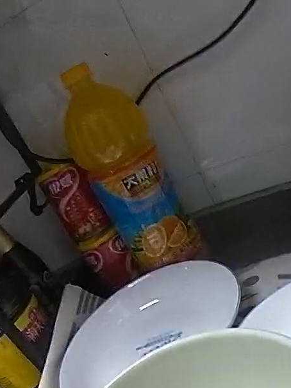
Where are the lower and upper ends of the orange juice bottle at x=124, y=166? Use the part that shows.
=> x=176, y=269 and x=75, y=65
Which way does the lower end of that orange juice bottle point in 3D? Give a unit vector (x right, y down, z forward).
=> x=0.45, y=0.87, z=0.18
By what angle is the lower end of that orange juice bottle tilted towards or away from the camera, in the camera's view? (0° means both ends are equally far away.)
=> Away from the camera by 7°
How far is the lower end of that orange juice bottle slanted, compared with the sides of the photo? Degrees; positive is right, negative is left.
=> 27
